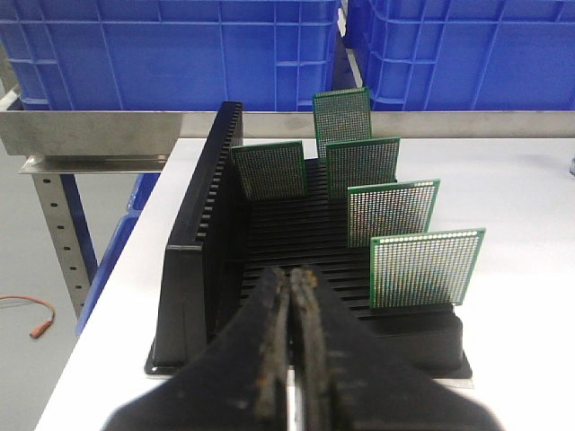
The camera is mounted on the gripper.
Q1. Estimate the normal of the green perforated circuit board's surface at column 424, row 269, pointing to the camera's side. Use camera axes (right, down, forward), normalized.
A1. [0.03, 0.76, -0.65]

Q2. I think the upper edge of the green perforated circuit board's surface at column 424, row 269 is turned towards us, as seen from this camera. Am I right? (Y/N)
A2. Y

